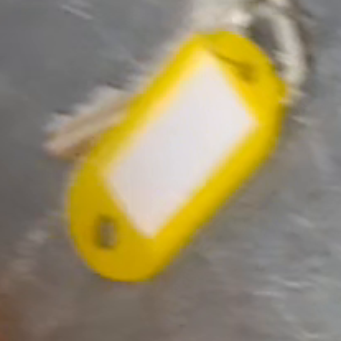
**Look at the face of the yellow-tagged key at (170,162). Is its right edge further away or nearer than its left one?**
Nearer

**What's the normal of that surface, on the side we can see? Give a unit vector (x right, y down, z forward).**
(-0.66, -0.07, -0.75)

